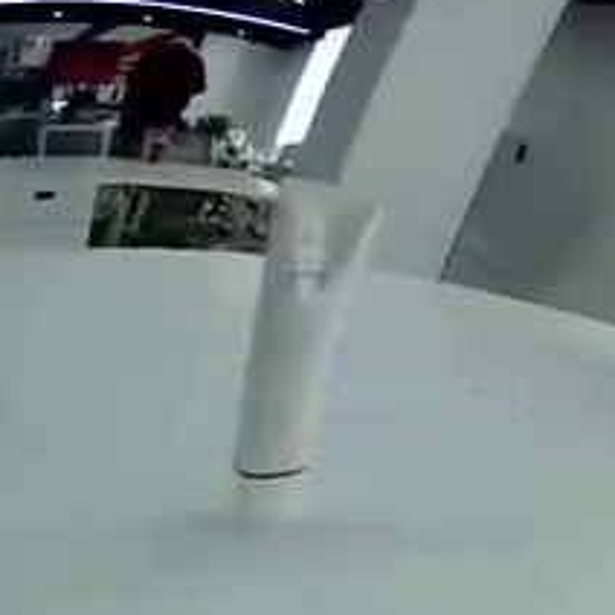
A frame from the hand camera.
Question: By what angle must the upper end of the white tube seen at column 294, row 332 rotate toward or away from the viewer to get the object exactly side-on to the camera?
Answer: Turn it away from the viewer by 16 degrees.

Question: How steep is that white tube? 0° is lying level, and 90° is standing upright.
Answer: 87 degrees.

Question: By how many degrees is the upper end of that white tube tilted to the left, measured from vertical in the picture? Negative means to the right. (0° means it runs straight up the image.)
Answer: -12

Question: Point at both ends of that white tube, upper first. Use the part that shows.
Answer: column 333, row 184 and column 268, row 482

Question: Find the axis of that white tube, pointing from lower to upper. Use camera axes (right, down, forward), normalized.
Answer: [0.19, -0.96, -0.21]

